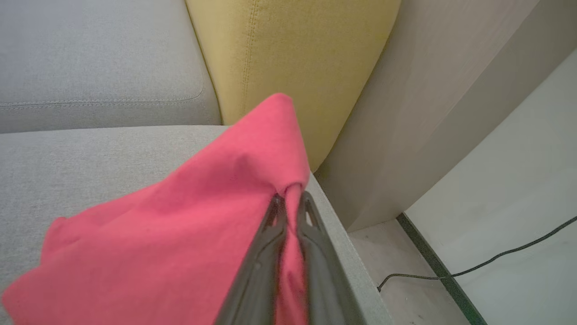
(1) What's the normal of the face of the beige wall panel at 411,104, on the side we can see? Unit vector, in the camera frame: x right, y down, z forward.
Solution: [-0.82, 0.24, -0.51]
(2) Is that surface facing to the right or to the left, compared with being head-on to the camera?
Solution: Left.
